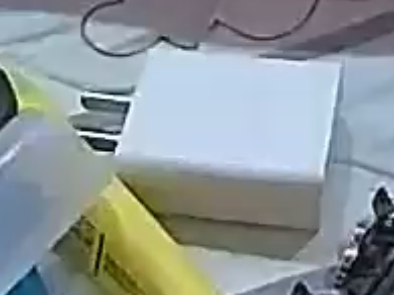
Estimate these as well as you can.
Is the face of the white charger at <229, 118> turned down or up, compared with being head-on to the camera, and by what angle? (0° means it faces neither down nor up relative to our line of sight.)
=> Up by 37°
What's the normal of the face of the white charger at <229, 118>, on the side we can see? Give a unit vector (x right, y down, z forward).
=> (-0.06, -0.58, -0.81)
